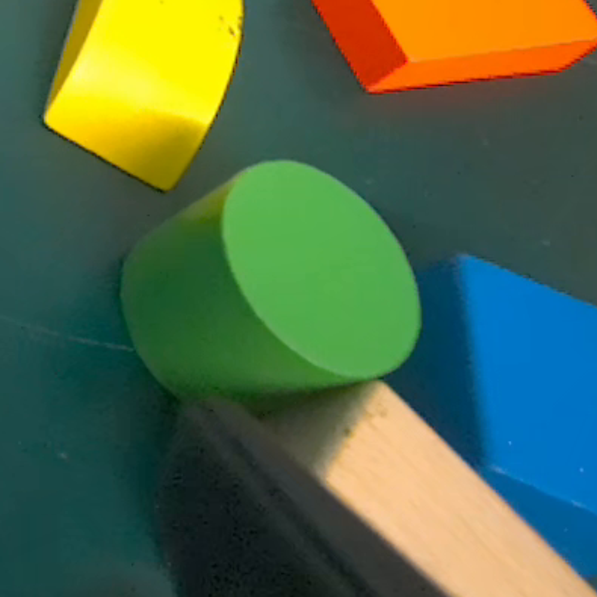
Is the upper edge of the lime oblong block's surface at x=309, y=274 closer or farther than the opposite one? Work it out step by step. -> Normal (right, down, forward): x=0.56, y=-0.30, z=-0.77
Result: Farther.
